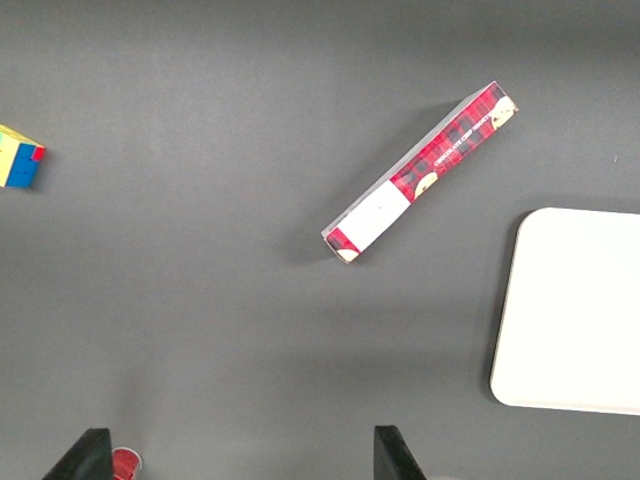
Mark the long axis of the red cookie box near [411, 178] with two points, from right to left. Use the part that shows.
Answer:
[506, 92] and [332, 250]
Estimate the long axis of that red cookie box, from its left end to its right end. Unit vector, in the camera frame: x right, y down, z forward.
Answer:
x=0.74, y=-0.67, z=0.00
